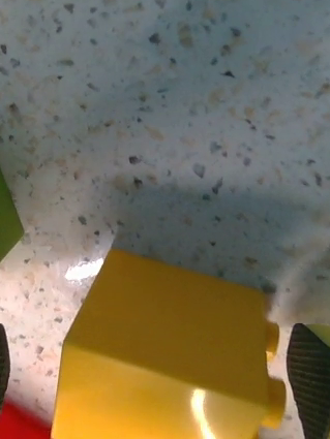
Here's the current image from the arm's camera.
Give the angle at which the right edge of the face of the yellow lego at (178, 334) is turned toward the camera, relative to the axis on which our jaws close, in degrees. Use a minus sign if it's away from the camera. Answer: -10
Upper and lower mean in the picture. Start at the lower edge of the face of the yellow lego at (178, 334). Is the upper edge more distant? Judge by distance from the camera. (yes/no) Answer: yes
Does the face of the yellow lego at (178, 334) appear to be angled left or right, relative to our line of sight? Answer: right
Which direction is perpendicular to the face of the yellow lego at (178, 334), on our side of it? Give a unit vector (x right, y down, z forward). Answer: x=0.20, y=-0.81, z=-0.55
